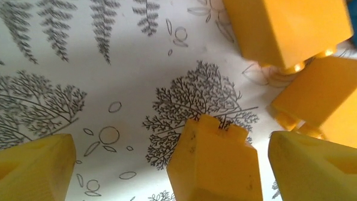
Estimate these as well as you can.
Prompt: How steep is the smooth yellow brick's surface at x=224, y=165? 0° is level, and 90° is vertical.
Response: 53°

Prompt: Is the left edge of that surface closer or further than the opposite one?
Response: Closer

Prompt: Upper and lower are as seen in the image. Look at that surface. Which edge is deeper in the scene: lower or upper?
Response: Upper

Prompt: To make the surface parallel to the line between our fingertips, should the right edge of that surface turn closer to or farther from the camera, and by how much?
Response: Turn it 18° closer to the camera

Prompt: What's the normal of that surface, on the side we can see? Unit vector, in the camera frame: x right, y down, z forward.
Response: [0.32, -0.58, -0.75]

